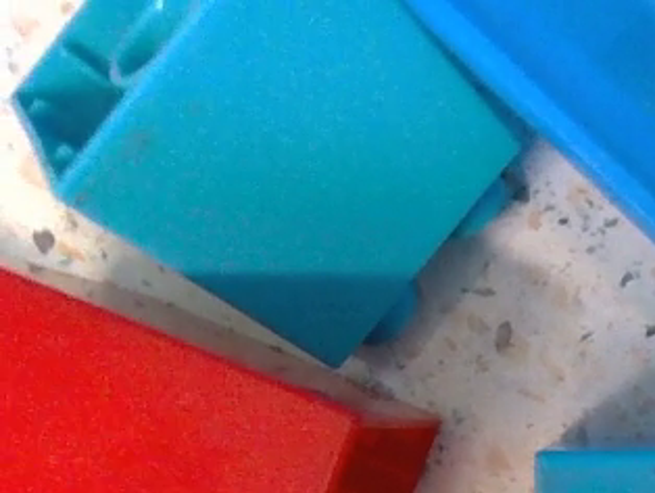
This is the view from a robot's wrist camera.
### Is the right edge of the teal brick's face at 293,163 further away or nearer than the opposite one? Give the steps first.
Normal (right, down, forward): (0.27, 0.36, -0.89)
Result: further away

